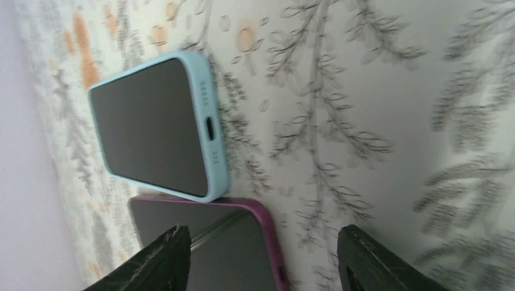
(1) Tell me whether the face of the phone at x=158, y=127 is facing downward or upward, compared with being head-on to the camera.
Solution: Downward.
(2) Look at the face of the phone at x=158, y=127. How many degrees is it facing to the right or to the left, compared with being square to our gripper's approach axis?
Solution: 40 deg to the left.
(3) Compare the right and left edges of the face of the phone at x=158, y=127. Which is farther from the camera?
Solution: The left edge.
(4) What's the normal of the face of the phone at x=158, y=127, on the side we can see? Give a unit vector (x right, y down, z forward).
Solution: [-0.66, 0.24, -0.71]
